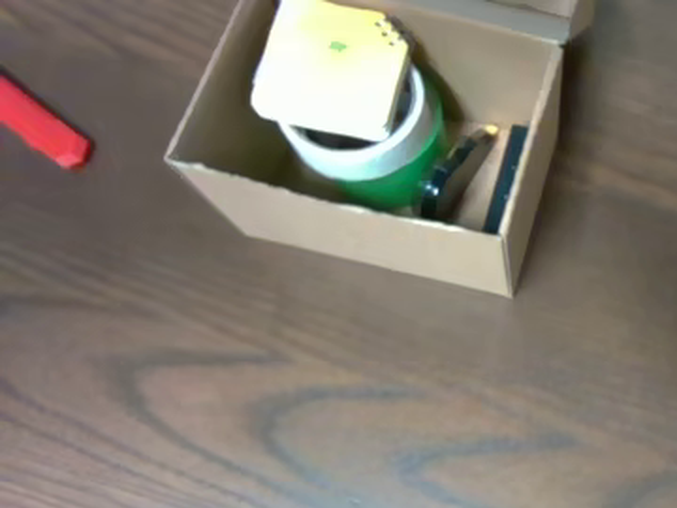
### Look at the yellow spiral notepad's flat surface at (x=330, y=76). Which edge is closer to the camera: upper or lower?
the lower edge

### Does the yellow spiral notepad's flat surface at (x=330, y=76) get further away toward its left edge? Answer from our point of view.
yes

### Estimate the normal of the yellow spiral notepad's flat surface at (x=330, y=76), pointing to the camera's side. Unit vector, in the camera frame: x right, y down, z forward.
[-0.28, -0.31, -0.91]

